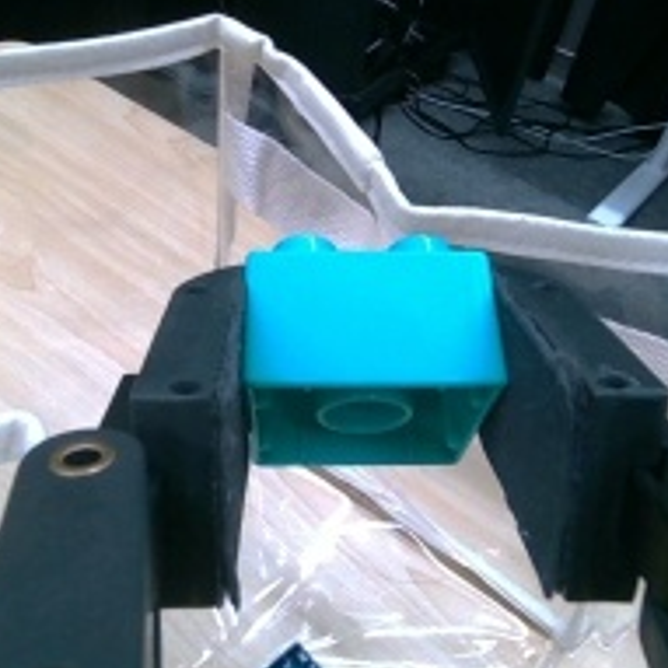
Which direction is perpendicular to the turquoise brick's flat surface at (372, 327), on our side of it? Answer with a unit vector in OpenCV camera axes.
x=0.02, y=-0.41, z=-0.91
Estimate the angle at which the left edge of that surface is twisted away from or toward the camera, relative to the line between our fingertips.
Away from the camera by 2°
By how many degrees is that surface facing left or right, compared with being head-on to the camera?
Right by 4°
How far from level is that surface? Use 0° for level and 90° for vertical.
21°
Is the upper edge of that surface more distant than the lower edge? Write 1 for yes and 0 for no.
1
